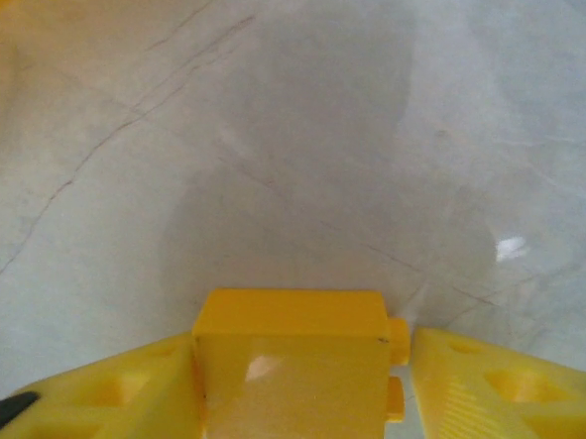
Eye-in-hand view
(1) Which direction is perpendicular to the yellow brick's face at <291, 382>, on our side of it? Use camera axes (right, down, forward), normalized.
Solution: (-0.08, 0.33, -0.94)
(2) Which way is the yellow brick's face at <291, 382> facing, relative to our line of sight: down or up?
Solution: down
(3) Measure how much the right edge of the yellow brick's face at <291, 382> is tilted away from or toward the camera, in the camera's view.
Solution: toward the camera by 6°
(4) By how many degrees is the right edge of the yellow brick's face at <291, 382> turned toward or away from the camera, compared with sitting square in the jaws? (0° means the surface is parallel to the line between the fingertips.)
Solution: toward the camera by 2°
